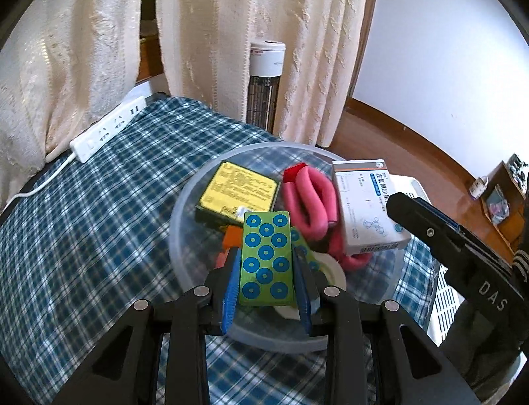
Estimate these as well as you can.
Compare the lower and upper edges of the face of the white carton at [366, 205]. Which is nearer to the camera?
The lower edge
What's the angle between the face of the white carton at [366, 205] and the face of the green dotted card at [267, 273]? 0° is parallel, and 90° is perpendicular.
11 deg
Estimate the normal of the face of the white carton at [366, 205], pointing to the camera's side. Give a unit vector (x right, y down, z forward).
(-0.18, -0.57, -0.80)
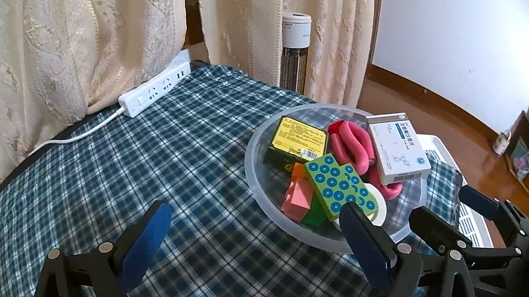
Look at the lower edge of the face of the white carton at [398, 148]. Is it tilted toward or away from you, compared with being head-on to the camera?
Toward me
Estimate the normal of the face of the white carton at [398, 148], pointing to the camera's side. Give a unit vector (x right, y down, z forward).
(-0.25, -0.67, -0.69)
